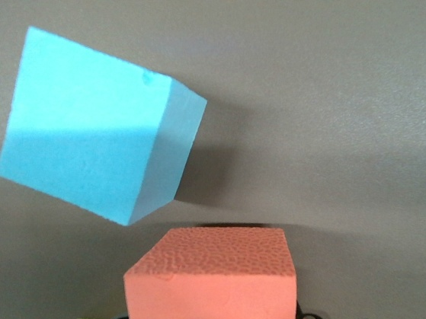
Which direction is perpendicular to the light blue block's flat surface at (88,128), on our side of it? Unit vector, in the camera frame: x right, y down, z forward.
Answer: [-0.13, 0.08, -0.99]
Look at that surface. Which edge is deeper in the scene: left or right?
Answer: left
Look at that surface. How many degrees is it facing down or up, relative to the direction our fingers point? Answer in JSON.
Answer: {"direction": "down", "degrees": 3}
